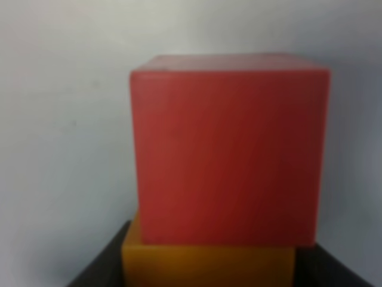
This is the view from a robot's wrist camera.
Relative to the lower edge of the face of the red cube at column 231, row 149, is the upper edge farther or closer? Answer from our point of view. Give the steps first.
Normal (right, down, forward): [-0.04, 0.36, -0.93]
Result: Closer
